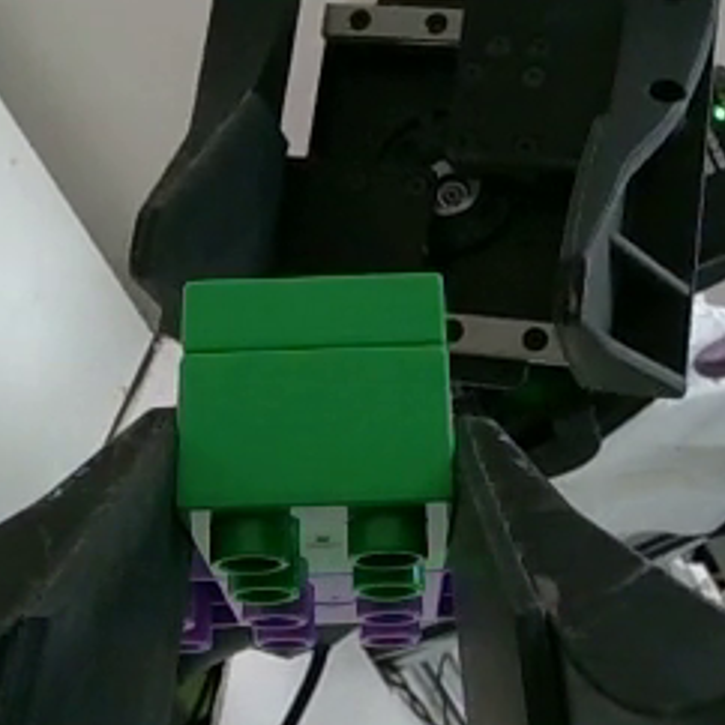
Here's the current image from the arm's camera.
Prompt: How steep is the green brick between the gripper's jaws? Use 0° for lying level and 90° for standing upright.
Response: 63°

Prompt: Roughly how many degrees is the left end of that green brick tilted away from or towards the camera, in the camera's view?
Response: 3° away

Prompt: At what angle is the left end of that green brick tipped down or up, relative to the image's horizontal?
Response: 1° down

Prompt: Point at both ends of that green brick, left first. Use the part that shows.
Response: (183, 318) and (443, 311)

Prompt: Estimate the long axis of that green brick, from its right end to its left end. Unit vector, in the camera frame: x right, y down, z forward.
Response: [-1.00, 0.02, 0.02]

